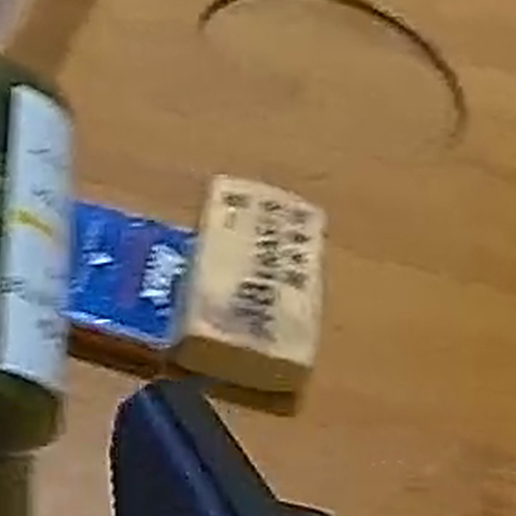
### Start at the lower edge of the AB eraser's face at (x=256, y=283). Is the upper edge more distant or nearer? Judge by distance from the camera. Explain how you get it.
Normal (right, down, forward): [0.29, -0.64, -0.71]
Result: More distant.

